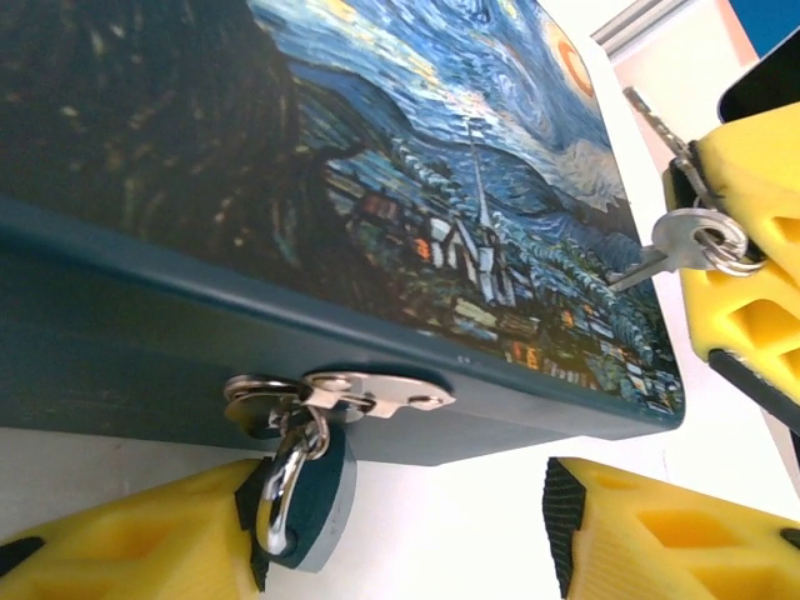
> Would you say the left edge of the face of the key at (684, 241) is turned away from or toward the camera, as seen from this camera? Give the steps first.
Normal (right, down, forward): (-0.74, 0.58, -0.35)
Result: away from the camera
